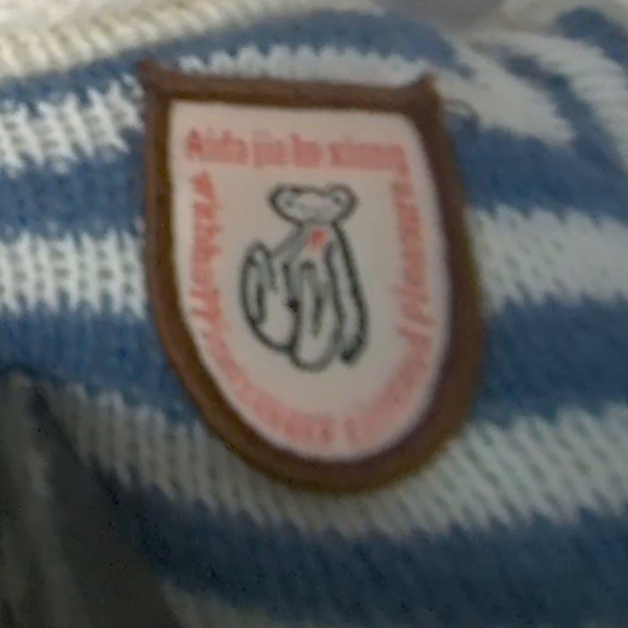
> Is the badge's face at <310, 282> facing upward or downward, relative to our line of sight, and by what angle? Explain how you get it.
Normal (right, down, forward): [0.39, -0.04, -0.92]
Result: 4° up.
